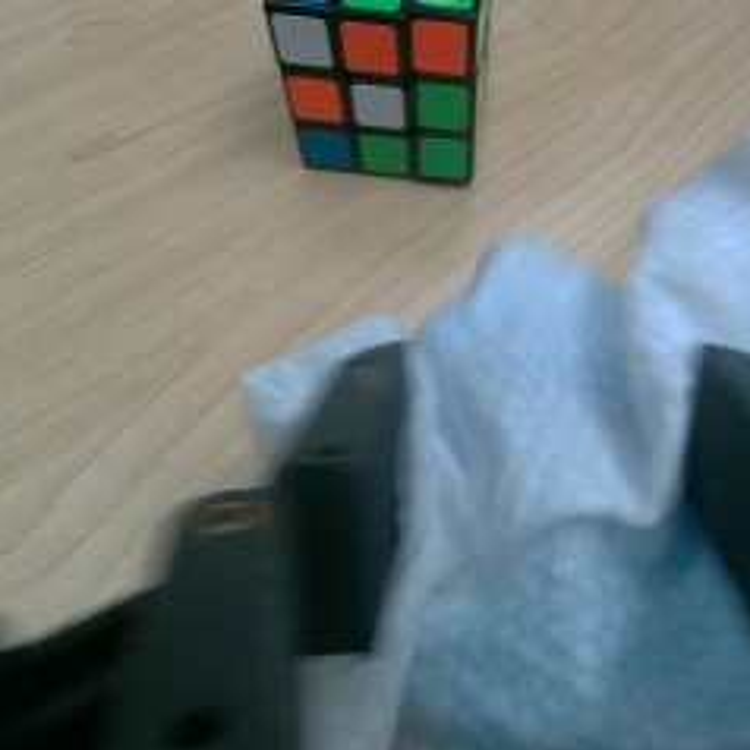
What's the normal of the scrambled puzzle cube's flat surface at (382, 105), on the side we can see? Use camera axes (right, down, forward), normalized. (-0.19, 0.85, -0.49)
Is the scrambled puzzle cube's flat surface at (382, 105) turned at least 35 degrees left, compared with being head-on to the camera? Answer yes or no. No
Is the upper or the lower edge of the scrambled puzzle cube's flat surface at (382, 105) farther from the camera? The lower edge
